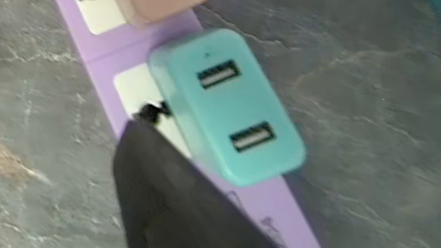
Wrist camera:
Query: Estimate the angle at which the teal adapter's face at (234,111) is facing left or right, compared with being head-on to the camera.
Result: Right by 17°.
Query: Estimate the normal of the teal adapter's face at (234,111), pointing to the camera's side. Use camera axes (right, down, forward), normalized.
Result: (0.27, 0.06, -0.96)
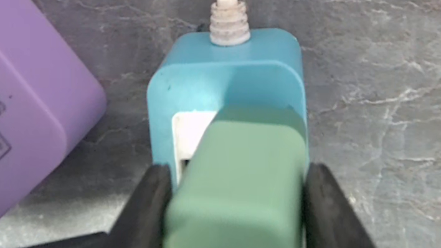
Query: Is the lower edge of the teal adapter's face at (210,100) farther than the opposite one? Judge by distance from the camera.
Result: Yes.
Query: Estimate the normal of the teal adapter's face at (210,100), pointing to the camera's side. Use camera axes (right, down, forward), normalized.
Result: (-0.14, 0.45, -0.88)
